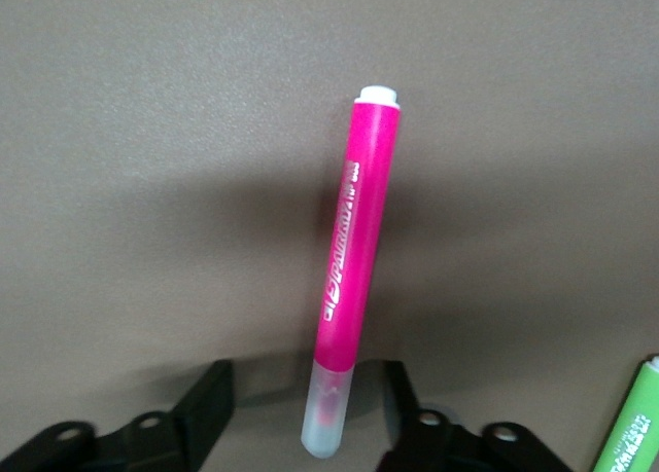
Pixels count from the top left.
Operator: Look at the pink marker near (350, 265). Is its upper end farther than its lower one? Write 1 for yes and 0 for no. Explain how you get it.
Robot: Ends: upper (380, 86); lower (317, 456)
Axis, lower to upper (right, down, forward): (0.15, -0.96, -0.26)
Result: 0
